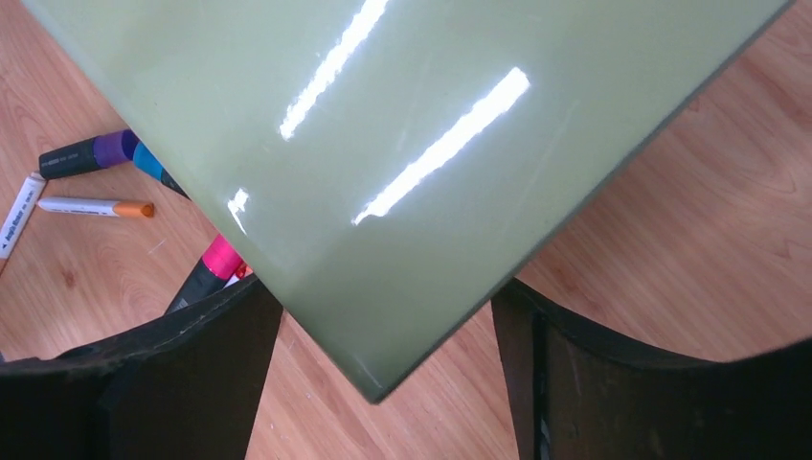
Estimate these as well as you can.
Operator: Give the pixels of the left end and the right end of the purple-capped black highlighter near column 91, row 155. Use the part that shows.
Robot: column 37, row 169 and column 139, row 142
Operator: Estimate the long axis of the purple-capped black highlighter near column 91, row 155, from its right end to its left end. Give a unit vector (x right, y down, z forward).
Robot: [-0.94, 0.12, 0.31]
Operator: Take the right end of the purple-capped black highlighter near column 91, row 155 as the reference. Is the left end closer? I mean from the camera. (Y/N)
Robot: N
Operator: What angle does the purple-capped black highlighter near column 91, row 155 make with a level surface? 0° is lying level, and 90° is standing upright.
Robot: 2 degrees
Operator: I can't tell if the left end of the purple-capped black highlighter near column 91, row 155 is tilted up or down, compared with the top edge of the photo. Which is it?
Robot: down
